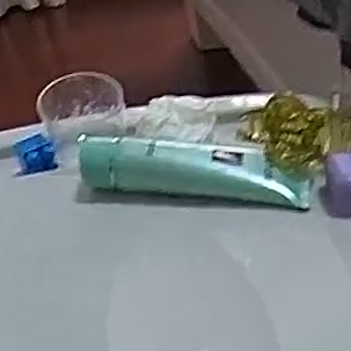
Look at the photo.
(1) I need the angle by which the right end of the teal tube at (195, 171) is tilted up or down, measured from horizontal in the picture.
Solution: 7 degrees down.
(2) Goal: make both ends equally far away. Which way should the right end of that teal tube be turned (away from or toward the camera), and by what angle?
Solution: Turn it 7 degrees away from the camera.
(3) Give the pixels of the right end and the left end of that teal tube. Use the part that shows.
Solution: (312, 190) and (77, 159)
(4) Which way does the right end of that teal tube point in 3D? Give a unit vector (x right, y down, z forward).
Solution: [0.99, 0.08, -0.14]
